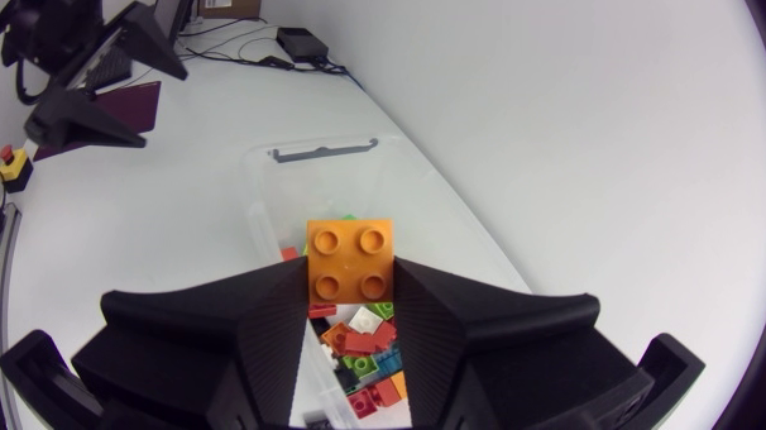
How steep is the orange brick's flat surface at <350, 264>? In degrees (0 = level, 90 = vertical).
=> 37 deg
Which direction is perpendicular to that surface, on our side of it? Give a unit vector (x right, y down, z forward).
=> (0.11, -0.09, -0.99)
